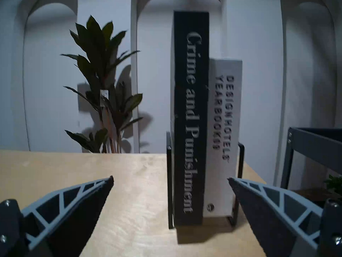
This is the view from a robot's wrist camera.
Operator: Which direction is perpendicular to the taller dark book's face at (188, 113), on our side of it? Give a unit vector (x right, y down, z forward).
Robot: [0.06, 0.17, -0.98]
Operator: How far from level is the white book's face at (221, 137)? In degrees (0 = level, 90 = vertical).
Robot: 90 degrees
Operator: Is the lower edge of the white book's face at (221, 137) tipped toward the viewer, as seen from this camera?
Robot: no
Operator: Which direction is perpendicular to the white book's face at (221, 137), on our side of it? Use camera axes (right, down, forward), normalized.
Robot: [0.04, 0.17, -0.98]
